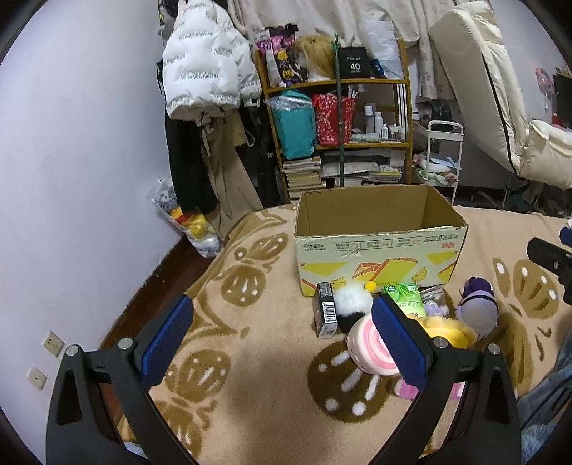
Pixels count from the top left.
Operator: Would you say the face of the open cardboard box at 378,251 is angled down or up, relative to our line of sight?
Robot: Down.
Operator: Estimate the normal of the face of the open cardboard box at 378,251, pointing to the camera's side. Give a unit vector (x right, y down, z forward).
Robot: x=-0.12, y=0.58, z=-0.80
